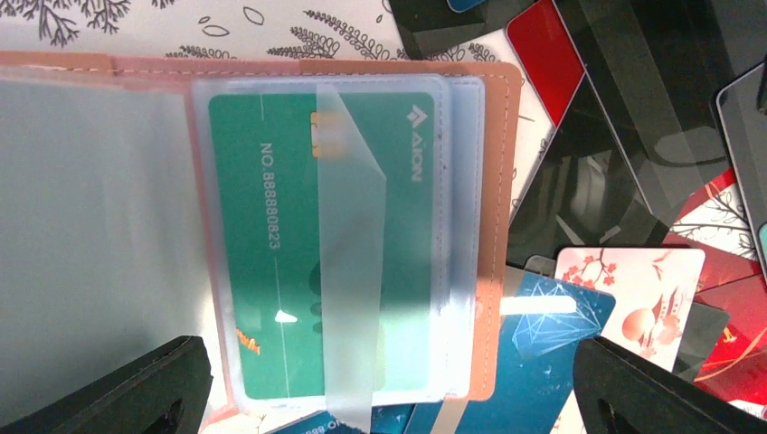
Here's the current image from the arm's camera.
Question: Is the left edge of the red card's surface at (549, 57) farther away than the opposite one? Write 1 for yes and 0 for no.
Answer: 0

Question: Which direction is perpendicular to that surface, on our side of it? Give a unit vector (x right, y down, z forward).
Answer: (0.11, 0.29, -0.95)

